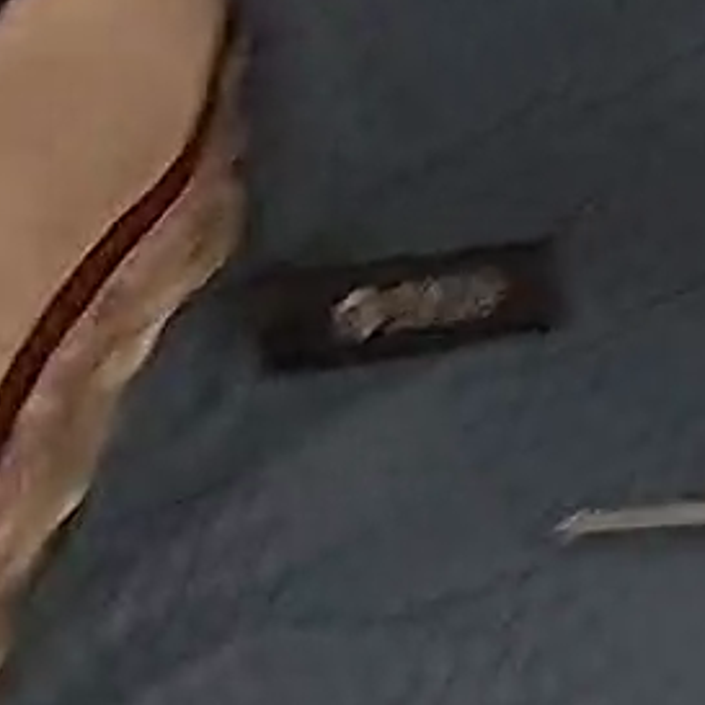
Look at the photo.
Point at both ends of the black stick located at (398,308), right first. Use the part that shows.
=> (561,283) and (238,334)
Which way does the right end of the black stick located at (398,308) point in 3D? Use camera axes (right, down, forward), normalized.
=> [0.98, -0.16, 0.09]
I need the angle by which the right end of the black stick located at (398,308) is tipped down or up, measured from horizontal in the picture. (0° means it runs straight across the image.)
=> Up by 9 degrees.
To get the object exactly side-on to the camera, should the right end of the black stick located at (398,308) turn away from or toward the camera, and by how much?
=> Turn it toward the camera by 7 degrees.
